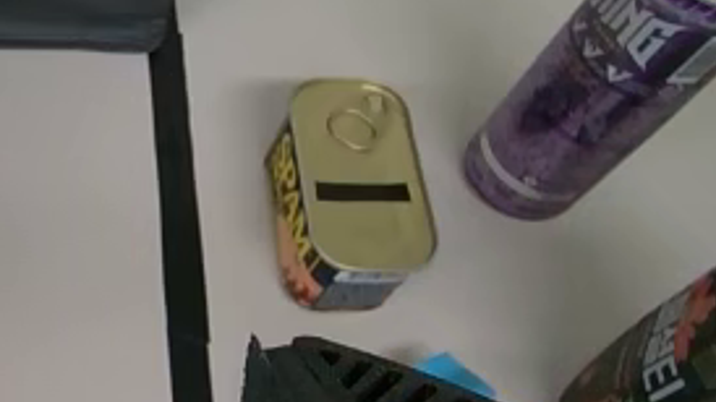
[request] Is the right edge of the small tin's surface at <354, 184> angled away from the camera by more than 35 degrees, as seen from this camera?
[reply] Nope
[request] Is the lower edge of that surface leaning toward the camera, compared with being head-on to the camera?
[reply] Yep
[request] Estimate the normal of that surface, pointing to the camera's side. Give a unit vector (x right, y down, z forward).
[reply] x=0.33, y=-0.51, z=-0.79
